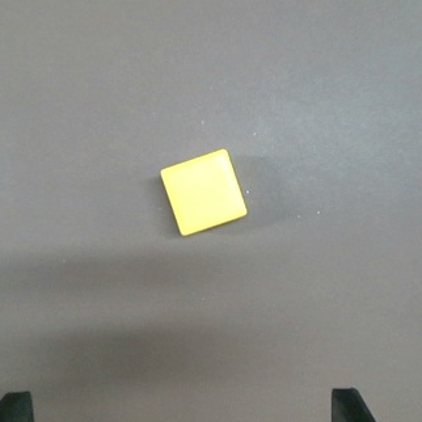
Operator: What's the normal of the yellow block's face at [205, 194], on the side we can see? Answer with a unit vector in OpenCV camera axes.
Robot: [-0.02, 0.01, -1.00]
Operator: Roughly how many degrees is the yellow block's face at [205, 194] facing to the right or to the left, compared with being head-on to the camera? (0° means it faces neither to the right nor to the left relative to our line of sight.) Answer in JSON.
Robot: {"direction": "left", "degrees": 2}
